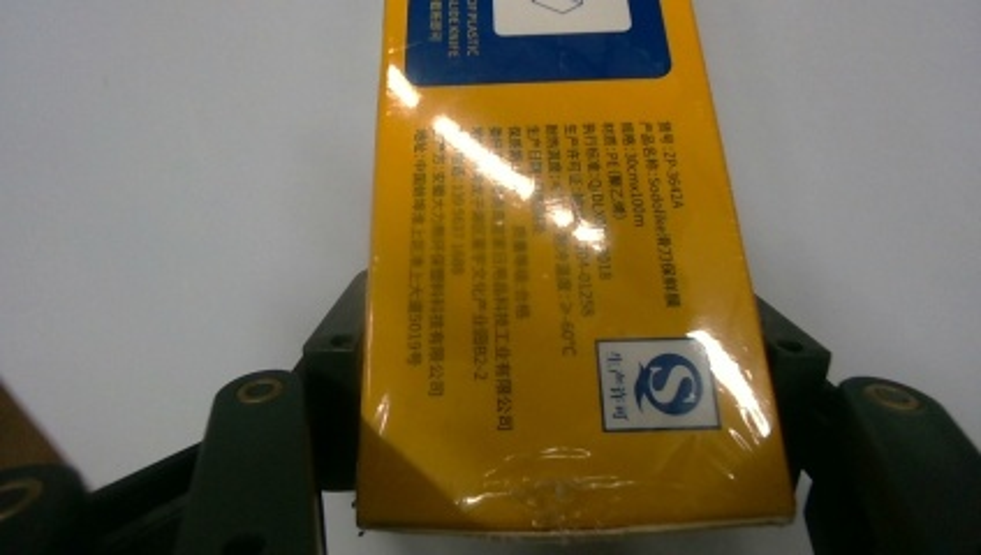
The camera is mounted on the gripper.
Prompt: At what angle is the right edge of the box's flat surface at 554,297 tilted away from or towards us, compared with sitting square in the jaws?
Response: towards by 2 deg

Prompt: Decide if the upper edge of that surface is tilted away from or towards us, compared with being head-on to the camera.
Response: away

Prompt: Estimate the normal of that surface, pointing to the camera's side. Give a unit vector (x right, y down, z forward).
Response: [-0.02, -0.29, -0.96]

